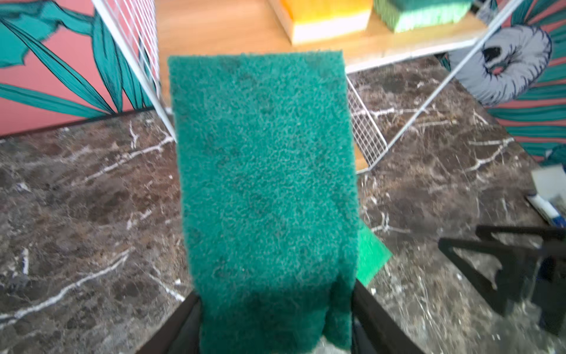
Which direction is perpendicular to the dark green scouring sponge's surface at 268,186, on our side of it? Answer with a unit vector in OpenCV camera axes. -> (0.09, 0.04, -1.00)
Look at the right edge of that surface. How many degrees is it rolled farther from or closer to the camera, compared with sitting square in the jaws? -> 3° farther.
